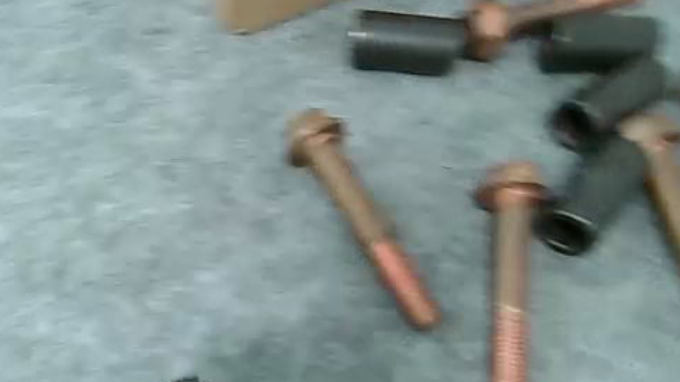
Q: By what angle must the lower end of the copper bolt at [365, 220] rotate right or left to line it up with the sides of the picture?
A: Turn it 33 degrees left.
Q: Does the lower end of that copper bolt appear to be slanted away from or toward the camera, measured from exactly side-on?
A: Toward the camera.
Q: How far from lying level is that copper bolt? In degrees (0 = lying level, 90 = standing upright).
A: 4 degrees.
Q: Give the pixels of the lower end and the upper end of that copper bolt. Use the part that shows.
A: [432, 326] and [298, 115]
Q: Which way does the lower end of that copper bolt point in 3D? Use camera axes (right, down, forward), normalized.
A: (0.51, 0.79, -0.35)
